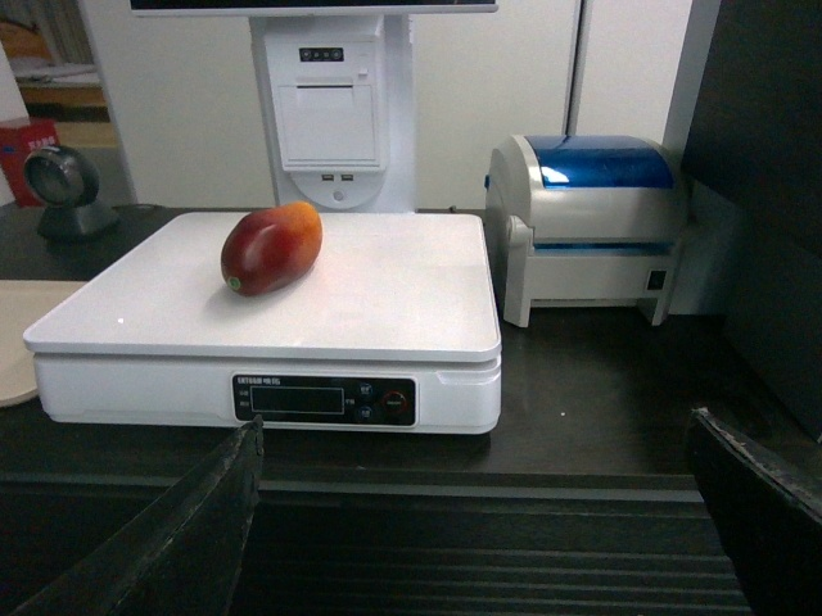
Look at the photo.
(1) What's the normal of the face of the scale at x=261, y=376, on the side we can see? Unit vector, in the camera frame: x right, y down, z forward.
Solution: x=-0.08, y=0.28, z=-0.96
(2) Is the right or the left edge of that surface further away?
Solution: left
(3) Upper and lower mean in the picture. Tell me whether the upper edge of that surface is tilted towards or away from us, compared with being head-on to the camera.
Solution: towards
